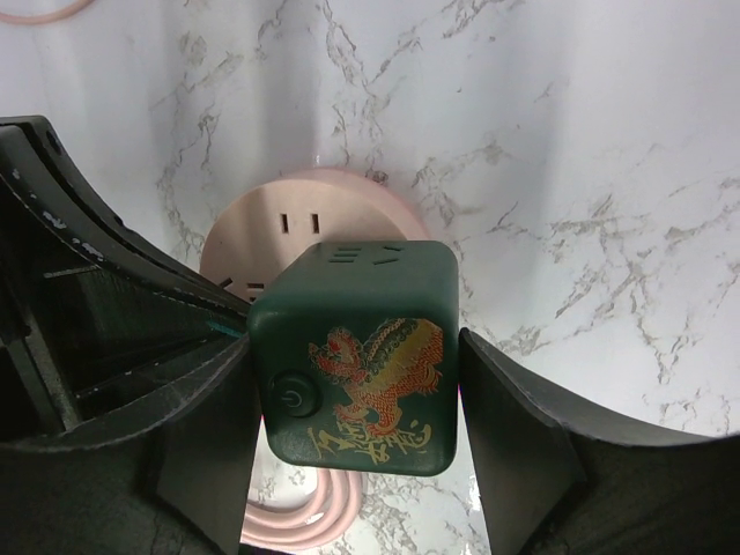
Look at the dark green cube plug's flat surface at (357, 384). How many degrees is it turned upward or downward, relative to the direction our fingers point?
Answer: upward by 30°
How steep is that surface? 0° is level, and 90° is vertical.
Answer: 4°
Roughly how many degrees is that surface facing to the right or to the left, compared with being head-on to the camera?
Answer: to the left by 12°
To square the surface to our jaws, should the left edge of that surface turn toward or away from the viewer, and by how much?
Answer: turn it toward the viewer by 10°
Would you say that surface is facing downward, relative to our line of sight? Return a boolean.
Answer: true
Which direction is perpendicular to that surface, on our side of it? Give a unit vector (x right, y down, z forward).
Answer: (-0.16, 0.34, -0.93)
